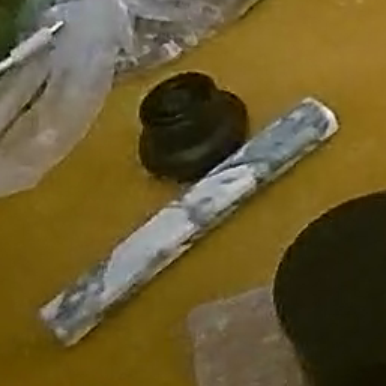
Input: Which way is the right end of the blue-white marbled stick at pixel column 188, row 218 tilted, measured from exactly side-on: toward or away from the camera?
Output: Away.
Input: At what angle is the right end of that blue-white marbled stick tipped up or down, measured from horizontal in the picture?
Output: 40° up.
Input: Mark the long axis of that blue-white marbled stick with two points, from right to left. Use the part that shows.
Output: column 327, row 105 and column 51, row 333
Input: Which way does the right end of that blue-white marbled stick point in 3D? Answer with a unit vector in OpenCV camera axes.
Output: (0.77, -0.61, 0.19)
